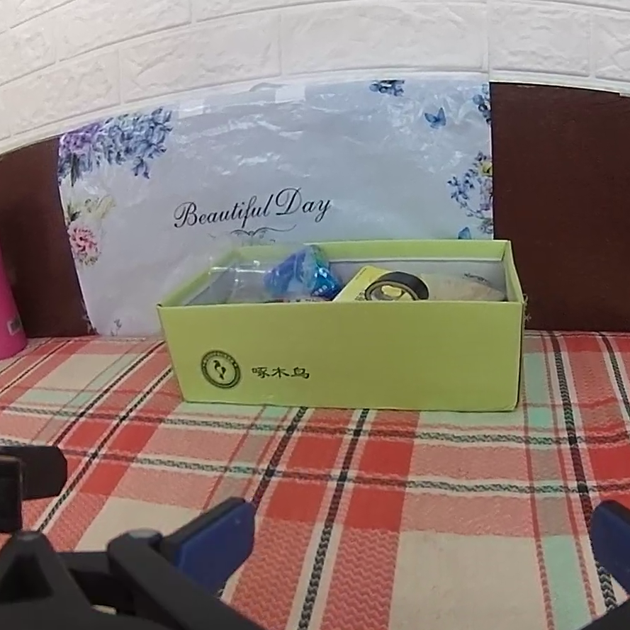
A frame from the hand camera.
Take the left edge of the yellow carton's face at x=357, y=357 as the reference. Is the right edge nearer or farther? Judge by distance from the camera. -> nearer
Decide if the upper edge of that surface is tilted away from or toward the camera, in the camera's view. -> toward
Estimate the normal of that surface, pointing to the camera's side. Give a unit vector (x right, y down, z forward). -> [-0.26, 0.43, -0.87]
